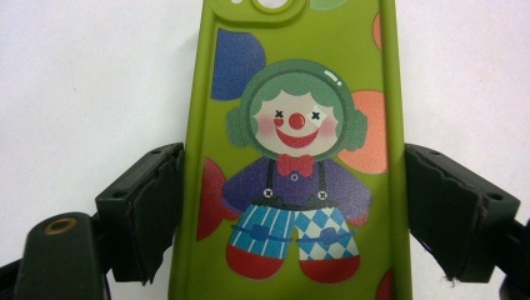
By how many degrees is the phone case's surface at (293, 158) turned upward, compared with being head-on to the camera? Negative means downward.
11
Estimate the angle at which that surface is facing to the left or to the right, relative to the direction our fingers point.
left by 2 degrees
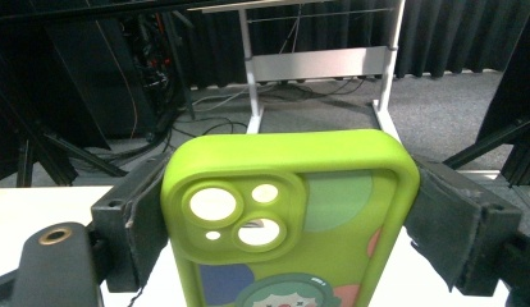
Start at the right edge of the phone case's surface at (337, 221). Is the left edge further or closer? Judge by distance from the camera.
closer
